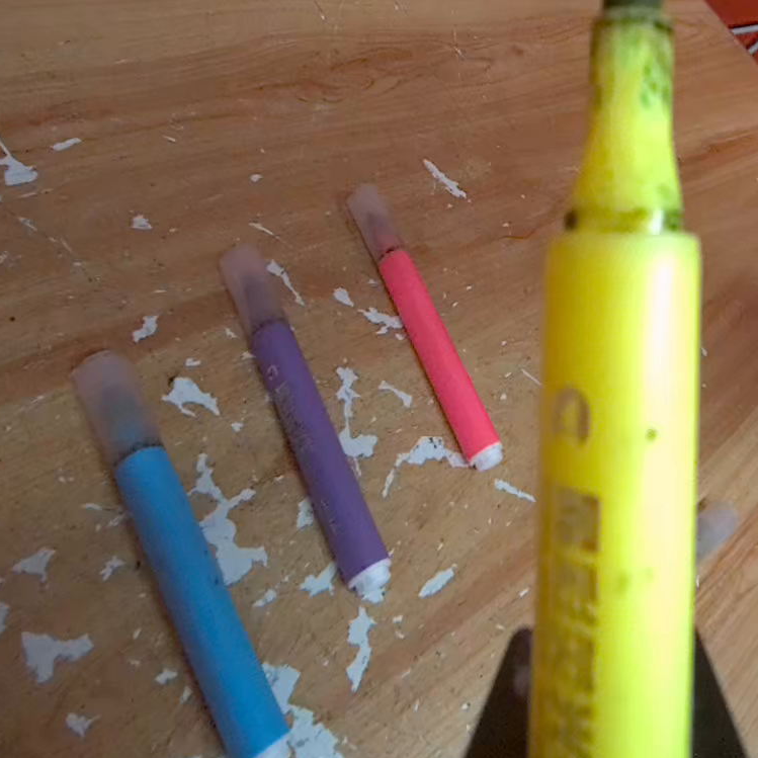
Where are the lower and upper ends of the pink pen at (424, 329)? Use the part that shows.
(491, 468) and (356, 188)
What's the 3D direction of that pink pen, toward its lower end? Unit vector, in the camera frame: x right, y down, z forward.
(0.40, 0.85, -0.34)
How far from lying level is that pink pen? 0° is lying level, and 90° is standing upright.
1 degree
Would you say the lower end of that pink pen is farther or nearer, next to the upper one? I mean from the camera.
nearer
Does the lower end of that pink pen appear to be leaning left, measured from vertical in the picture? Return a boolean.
false
